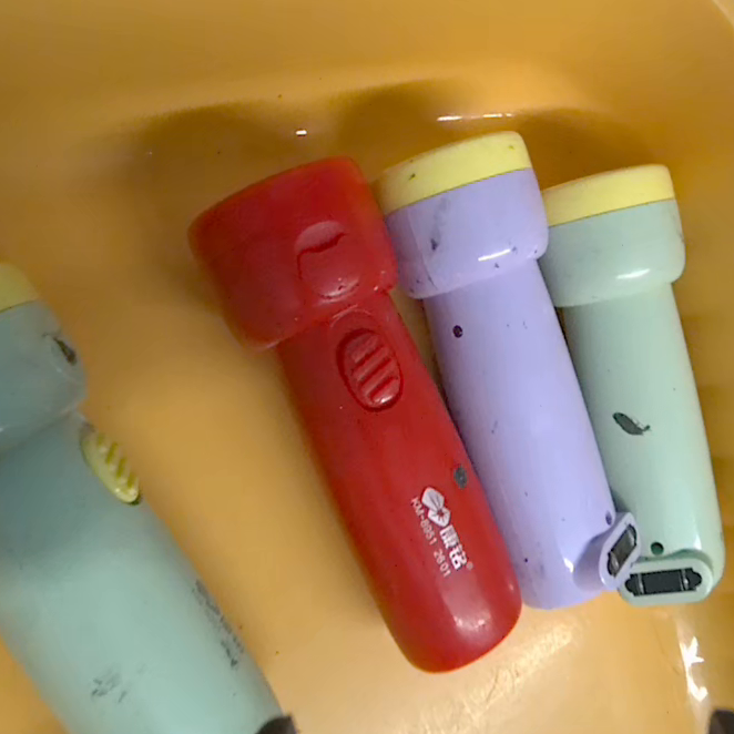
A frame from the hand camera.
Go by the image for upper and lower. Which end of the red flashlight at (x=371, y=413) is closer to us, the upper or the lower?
Upper.
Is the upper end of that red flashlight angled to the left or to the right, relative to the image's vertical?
Left.
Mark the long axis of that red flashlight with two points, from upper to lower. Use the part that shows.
(x=260, y=181) and (x=485, y=652)
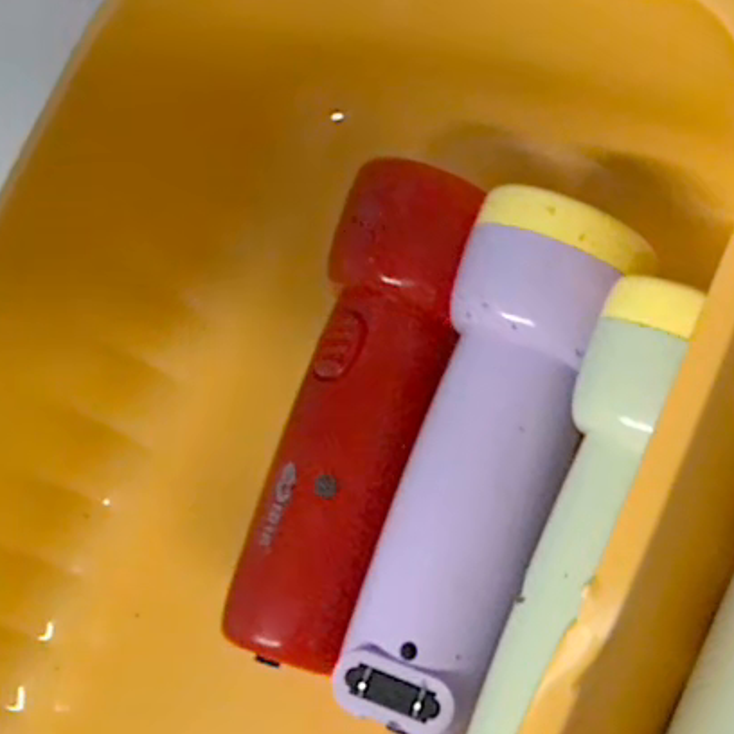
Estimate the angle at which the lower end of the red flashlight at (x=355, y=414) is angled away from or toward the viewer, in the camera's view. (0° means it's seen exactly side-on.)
Toward by 6 deg.
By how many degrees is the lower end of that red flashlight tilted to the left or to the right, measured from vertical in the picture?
Left by 18 deg.
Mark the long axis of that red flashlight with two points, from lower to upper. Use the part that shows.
(x=275, y=665) and (x=435, y=167)
